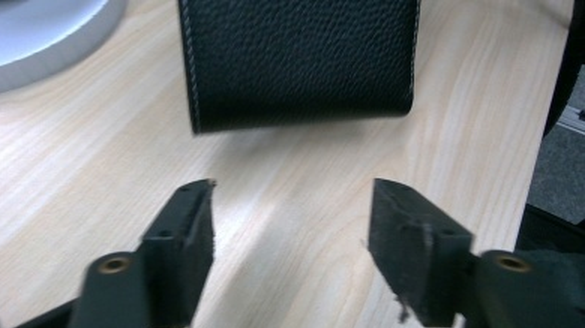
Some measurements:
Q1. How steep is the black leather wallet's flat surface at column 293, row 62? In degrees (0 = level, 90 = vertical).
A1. 44°

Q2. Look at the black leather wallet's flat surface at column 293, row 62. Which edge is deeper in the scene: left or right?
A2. right

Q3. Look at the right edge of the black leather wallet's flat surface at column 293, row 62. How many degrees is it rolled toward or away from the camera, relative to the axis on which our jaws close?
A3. away by 12°

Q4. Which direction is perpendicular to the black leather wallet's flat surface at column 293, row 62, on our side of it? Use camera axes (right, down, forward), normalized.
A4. [0.28, 0.20, -0.94]

